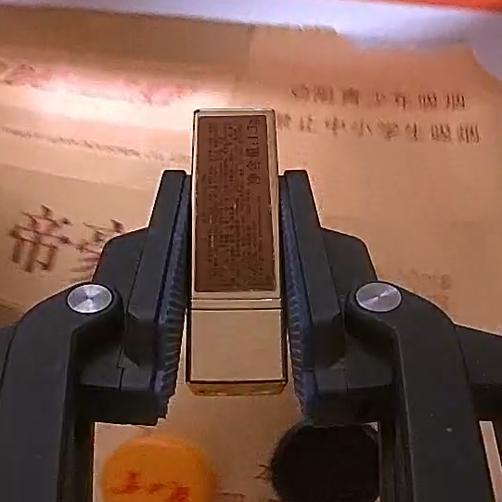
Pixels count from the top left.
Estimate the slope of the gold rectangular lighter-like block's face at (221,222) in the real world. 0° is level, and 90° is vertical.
5°

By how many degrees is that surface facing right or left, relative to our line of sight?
6° left

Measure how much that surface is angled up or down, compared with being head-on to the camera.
30° up

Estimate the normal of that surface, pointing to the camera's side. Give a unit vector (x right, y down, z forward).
[-0.05, -0.46, -0.89]

